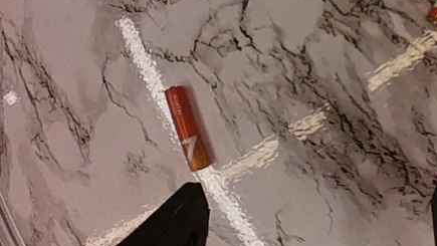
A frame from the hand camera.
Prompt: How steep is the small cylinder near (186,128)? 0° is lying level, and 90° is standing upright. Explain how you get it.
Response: Ends: upper (173,86); lower (201,169)
Axis, lower to upper (right, down, forward): (-0.33, -0.94, 0.01)
Up: (-0.36, 0.08, -0.93)
Result: 2°.

